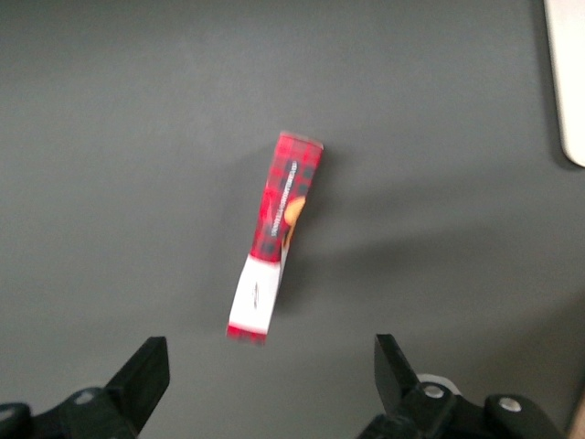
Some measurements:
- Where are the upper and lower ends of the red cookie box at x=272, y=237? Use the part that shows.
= x=301, y=137 and x=243, y=340
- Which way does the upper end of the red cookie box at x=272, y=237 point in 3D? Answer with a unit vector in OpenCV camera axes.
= [0.28, -0.93, -0.25]
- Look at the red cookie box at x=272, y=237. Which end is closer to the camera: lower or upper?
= Upper
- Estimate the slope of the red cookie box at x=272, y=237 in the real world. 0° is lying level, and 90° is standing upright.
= 1 degree
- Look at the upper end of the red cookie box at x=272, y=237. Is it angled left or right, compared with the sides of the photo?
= Right
